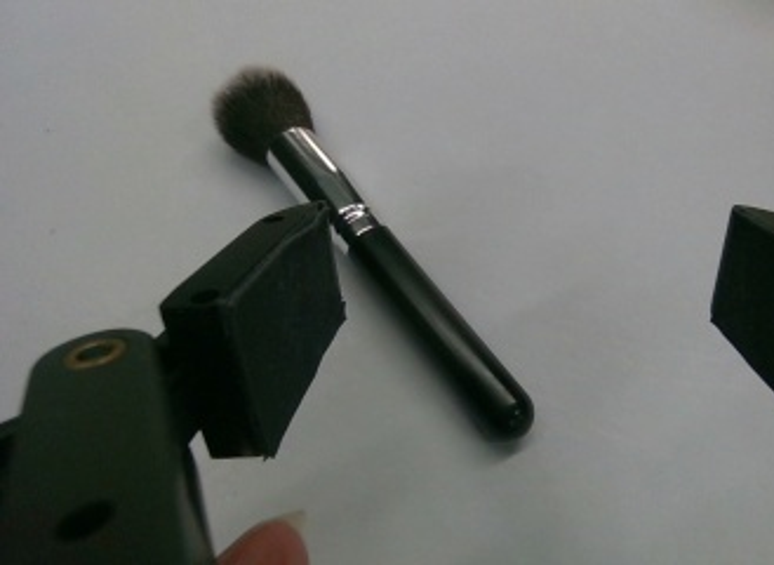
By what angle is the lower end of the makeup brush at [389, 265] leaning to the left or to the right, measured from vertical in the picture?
Right by 40 degrees
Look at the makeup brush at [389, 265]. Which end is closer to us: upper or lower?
Lower
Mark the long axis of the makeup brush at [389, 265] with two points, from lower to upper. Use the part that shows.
[527, 430] and [233, 76]
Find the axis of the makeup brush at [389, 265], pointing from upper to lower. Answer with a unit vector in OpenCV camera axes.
[0.58, 0.72, -0.39]
